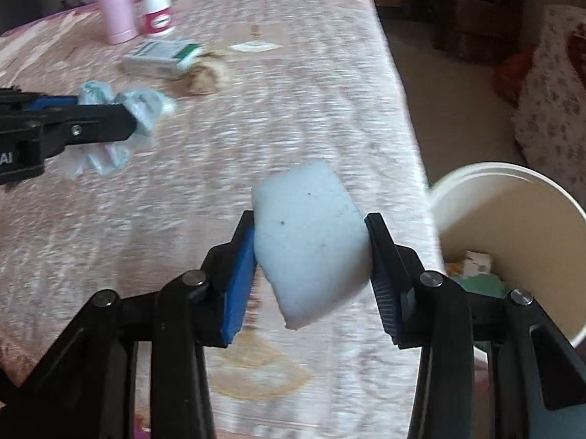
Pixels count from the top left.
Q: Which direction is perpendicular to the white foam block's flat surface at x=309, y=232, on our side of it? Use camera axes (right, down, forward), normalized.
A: [-0.05, -0.50, -0.86]
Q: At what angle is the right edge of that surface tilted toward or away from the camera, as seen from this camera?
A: toward the camera by 1 degree
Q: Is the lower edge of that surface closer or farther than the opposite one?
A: closer
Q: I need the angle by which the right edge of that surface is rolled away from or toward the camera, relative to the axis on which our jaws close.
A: toward the camera by 1 degree
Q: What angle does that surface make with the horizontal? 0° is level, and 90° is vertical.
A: 2 degrees
